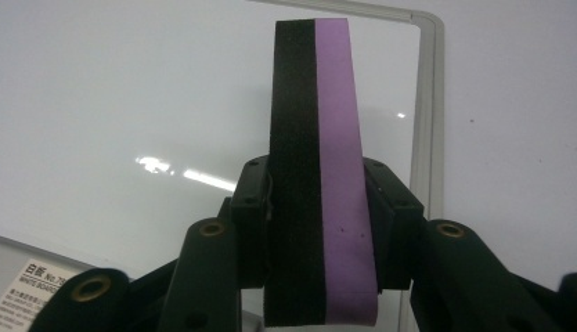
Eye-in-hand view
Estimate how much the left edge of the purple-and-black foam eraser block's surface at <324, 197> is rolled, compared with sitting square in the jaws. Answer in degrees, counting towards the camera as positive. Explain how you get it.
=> Normal (right, down, forward): (-0.01, -0.44, -0.90)
Line between the fingertips: (1.00, 0.01, 0.02)
Result: -2
